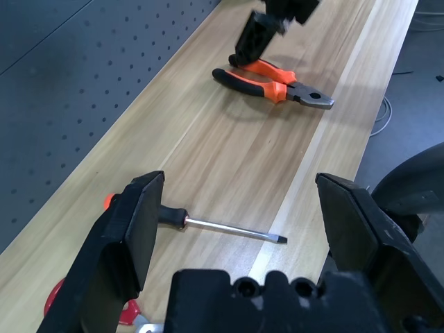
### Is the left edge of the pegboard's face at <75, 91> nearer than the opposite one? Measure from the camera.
Yep

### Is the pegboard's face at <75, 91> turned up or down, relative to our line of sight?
Down

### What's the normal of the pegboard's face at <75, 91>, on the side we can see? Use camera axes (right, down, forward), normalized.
x=0.86, y=0.34, z=-0.37

